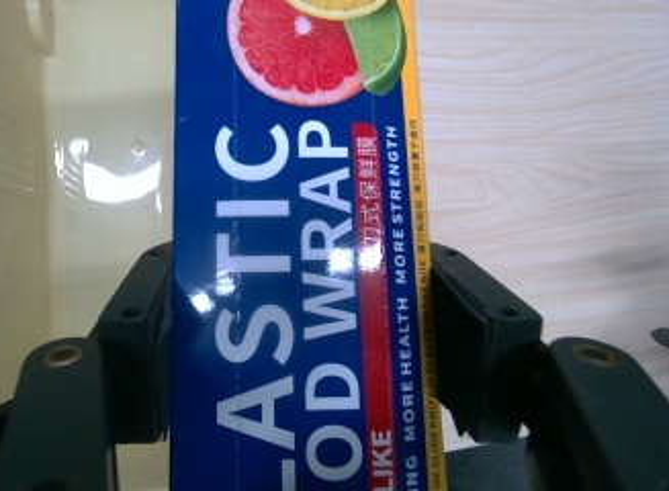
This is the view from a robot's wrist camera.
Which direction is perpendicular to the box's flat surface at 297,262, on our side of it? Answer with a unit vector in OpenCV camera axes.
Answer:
[0.23, -0.14, -0.96]
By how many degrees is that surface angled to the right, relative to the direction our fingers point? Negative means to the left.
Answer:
4
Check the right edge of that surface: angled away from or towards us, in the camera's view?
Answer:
Away from us
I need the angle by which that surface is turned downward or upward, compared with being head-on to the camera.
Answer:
6° upward
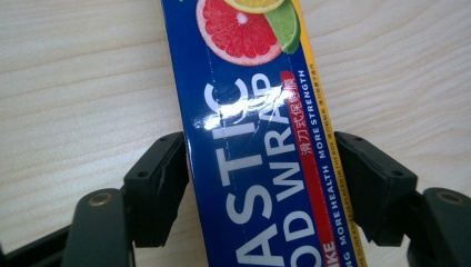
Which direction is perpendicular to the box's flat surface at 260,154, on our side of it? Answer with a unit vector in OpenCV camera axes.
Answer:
[0.17, -0.17, -0.97]
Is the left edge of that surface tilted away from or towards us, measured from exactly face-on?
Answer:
Towards us
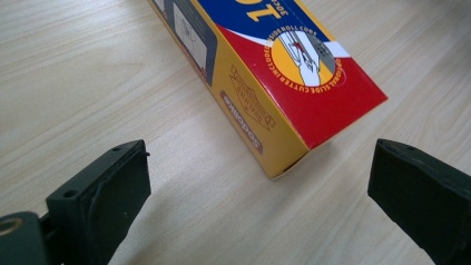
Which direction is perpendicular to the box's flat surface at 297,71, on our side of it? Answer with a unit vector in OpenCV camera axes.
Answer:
[0.20, -0.37, -0.91]
